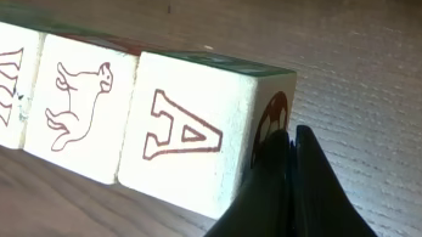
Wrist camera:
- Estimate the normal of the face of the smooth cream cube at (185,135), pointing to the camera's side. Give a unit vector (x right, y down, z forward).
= x=-0.46, y=0.13, z=-0.88
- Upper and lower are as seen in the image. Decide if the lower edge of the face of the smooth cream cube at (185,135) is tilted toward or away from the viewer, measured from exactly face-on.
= Away.
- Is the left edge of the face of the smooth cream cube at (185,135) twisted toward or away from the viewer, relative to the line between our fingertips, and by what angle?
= Away by 18 degrees.
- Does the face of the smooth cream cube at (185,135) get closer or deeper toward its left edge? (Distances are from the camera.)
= Deeper.
